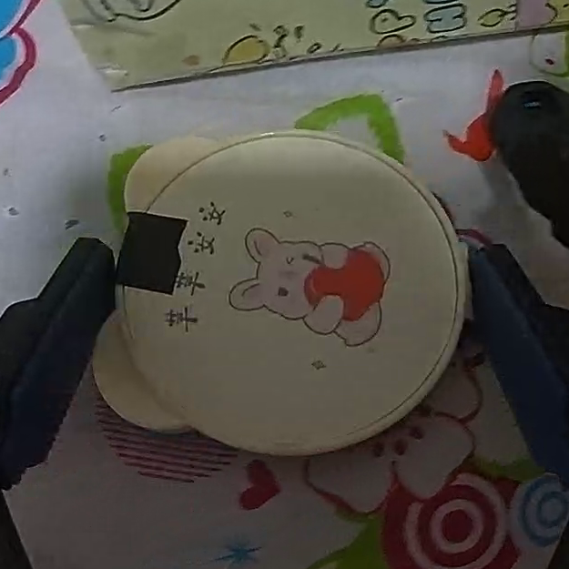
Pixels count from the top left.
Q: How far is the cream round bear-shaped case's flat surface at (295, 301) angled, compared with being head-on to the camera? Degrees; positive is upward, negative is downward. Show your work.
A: Normal (right, down, forward): (-0.01, -0.32, -0.95)
Result: 17
